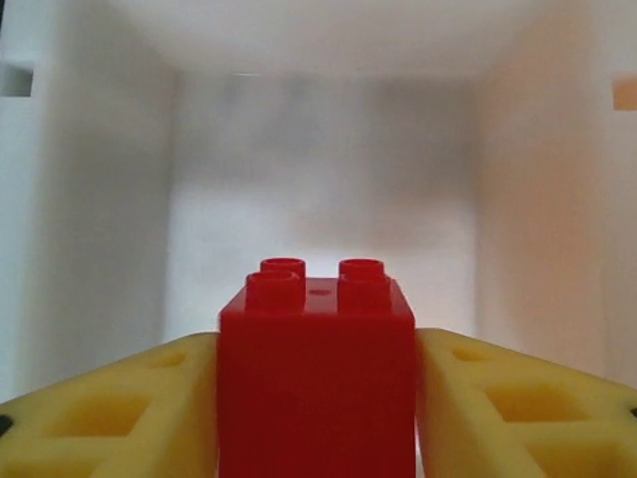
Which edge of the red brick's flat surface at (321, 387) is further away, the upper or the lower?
The lower edge

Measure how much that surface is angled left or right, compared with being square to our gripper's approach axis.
3° left

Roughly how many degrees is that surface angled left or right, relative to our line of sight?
2° left

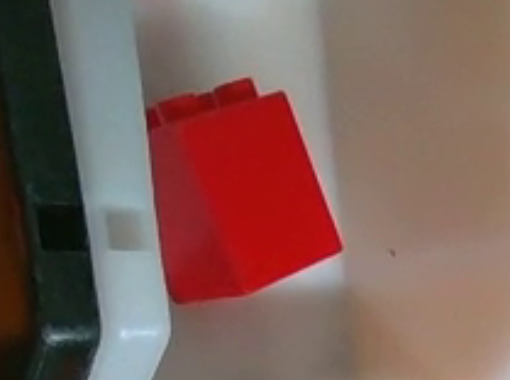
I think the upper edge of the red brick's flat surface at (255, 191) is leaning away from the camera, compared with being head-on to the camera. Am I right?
Yes

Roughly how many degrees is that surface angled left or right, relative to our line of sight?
32° right

